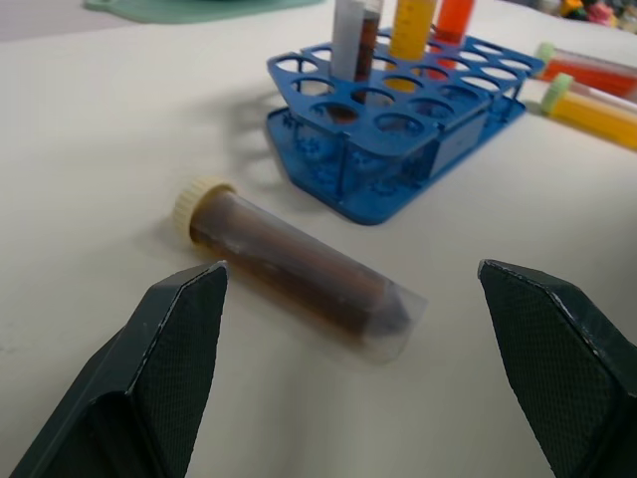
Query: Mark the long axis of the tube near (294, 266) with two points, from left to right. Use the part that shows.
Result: (179, 195) and (408, 336)
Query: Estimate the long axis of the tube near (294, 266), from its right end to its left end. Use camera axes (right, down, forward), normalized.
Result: (-0.83, -0.48, 0.30)
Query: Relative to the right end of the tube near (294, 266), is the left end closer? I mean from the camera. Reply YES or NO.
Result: NO
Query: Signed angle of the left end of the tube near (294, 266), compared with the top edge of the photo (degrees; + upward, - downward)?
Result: 32
